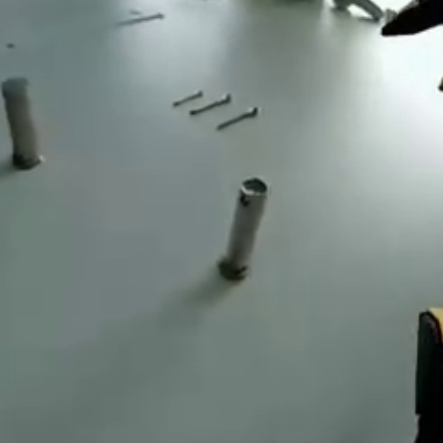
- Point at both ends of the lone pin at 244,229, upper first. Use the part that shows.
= 257,177 and 230,280
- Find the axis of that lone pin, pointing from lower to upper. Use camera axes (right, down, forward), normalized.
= [0.14, -0.69, -0.71]
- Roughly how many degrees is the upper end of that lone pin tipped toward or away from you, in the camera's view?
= 47° toward me
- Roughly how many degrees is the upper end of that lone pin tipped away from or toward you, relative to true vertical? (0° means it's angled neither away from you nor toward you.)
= 0°
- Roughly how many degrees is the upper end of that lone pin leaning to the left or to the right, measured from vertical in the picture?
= 15° to the right
